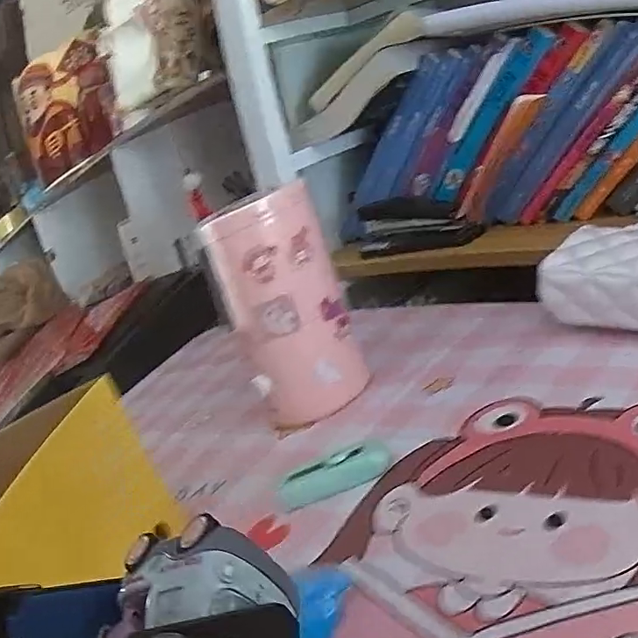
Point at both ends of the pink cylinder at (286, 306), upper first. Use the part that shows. (252, 196) and (327, 415)
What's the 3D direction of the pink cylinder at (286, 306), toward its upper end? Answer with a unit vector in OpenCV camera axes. (-0.35, -0.90, -0.26)
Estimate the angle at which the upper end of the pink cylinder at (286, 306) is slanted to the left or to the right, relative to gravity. to the right by 1°
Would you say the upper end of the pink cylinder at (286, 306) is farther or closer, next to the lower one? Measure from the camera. closer
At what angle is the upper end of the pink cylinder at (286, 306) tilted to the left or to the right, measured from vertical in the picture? to the left by 19°
